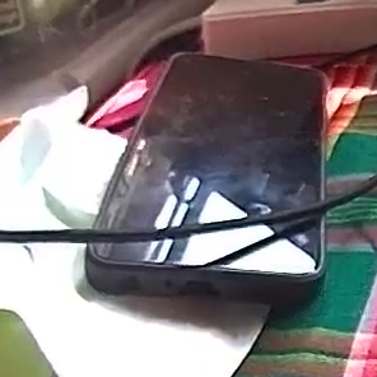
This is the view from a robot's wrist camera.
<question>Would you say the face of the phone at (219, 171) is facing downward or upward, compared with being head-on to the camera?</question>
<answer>up</answer>
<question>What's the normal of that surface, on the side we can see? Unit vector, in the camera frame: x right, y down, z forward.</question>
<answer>x=0.08, y=-0.86, z=-0.51</answer>
